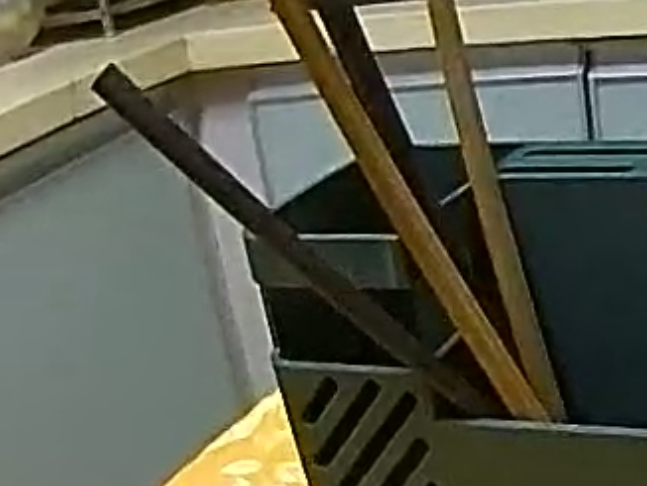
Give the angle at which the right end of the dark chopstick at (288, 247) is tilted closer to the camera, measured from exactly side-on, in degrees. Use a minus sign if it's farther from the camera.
-8
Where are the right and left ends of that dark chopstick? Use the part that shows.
(489, 415) and (98, 73)
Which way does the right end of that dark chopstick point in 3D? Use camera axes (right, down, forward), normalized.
x=0.76, y=0.64, z=0.15
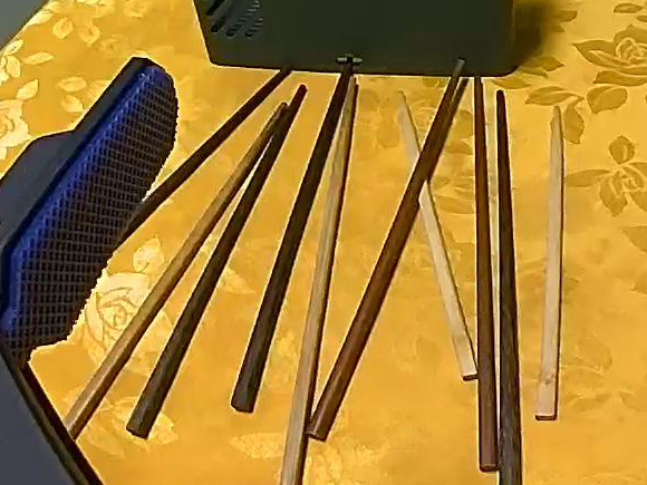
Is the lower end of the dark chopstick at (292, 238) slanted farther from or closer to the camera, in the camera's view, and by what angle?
closer by 39°
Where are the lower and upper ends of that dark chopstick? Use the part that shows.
(238, 411) and (349, 62)
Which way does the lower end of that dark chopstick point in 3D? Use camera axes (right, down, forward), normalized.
x=-0.22, y=0.78, z=-0.59
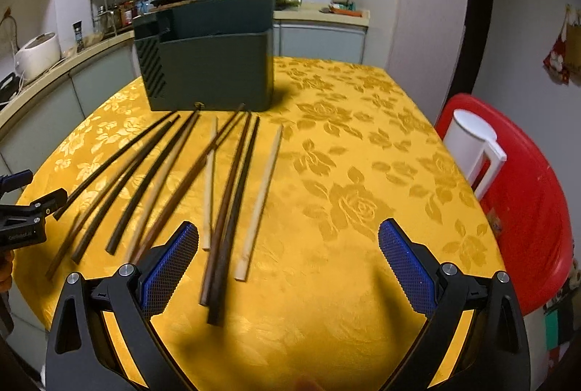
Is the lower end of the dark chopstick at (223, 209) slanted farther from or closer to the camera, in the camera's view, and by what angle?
closer by 44°
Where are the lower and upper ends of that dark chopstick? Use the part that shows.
(203, 305) and (250, 113)
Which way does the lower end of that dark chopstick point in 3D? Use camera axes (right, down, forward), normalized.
x=-0.01, y=0.76, z=-0.65
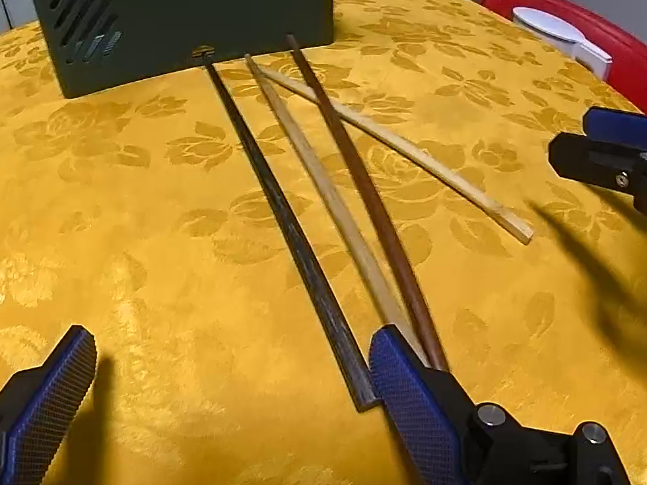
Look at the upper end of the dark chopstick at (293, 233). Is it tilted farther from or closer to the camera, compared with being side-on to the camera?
farther
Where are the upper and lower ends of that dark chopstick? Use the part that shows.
(207, 62) and (370, 408)
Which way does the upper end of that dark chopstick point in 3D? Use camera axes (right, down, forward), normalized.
x=-0.38, y=-0.72, z=0.58
